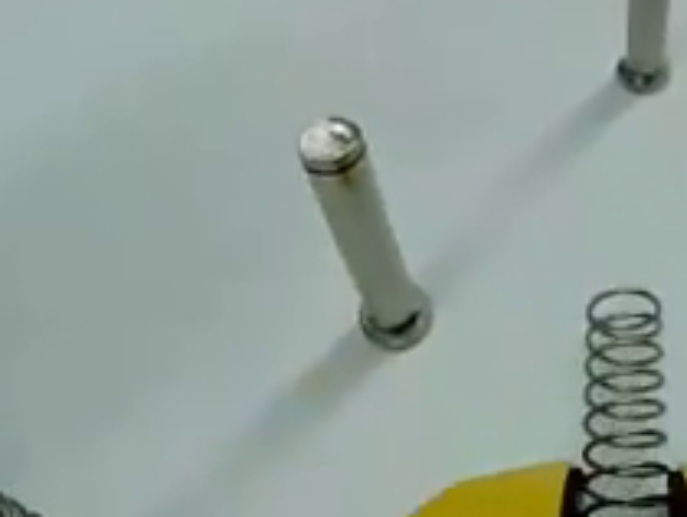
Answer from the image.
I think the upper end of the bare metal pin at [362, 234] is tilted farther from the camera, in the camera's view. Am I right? No
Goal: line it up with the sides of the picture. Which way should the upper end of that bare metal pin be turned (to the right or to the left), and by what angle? Turn it 20° to the right
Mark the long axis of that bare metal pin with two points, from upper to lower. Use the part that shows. [323, 119] and [406, 348]
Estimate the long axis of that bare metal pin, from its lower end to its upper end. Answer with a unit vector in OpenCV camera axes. [-0.25, -0.58, -0.77]
